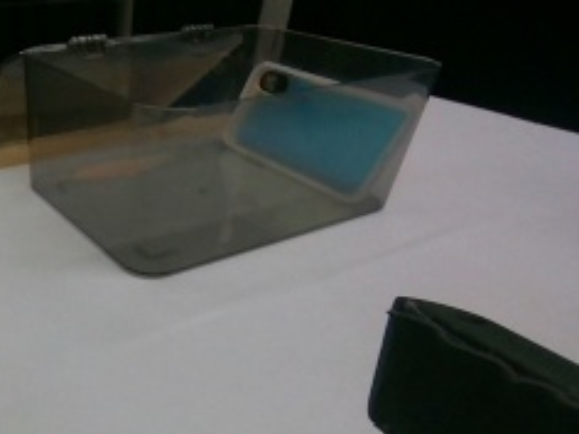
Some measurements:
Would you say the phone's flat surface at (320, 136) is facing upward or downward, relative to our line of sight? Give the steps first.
Normal (right, down, forward): (0.72, 0.42, -0.55)
Result: Down
